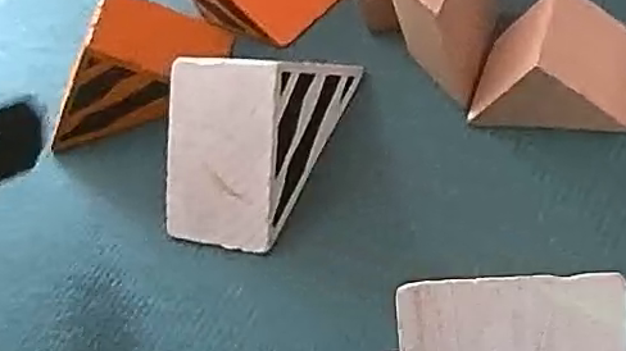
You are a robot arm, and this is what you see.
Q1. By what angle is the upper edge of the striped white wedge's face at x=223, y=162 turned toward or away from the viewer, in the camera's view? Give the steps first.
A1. Normal (right, down, forward): [-0.52, 0.08, -0.85]
Result: 5 degrees toward

